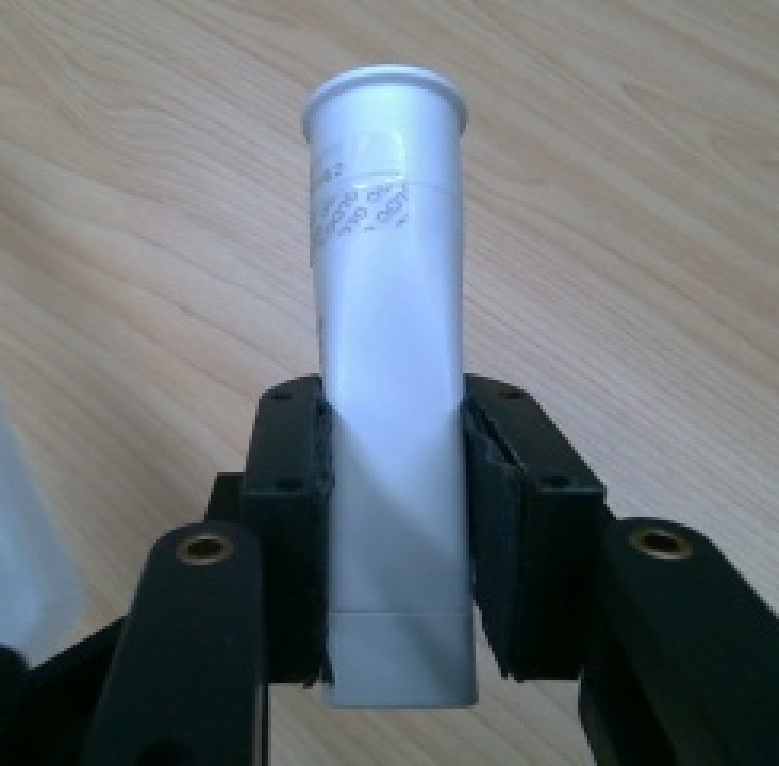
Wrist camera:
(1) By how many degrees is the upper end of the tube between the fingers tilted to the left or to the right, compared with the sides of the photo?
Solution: 3 degrees left
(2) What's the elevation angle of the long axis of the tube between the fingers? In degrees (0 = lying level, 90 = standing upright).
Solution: 12 degrees
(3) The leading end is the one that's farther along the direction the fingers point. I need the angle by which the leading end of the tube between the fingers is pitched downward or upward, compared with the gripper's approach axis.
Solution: 59 degrees up
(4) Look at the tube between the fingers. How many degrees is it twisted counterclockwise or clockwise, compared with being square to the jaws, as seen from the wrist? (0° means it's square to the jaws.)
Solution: 2 degrees CCW
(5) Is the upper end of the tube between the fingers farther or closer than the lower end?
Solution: Farther
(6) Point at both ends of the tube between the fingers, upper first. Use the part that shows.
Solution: [375, 65] and [403, 707]
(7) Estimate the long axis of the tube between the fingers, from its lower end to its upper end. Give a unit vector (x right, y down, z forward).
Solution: (-0.04, -0.97, 0.22)
